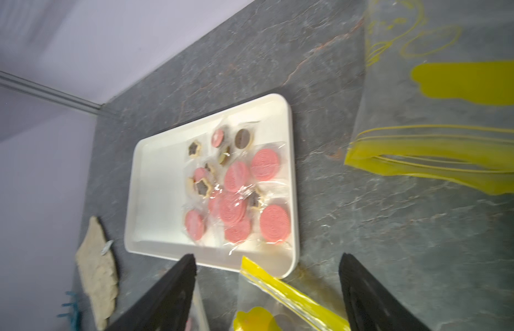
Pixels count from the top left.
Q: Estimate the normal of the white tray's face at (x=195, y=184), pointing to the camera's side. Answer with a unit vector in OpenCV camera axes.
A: [-0.56, -0.13, -0.82]
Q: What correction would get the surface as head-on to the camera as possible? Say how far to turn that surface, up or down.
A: turn it down by 7°
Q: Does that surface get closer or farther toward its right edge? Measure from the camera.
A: closer
